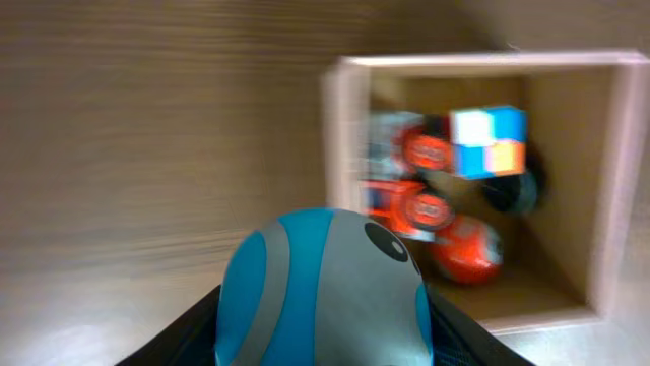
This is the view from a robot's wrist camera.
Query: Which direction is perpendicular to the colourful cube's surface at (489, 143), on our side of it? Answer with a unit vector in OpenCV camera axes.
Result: x=0.13, y=0.21, z=-0.97
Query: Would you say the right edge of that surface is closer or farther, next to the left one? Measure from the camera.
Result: Farther
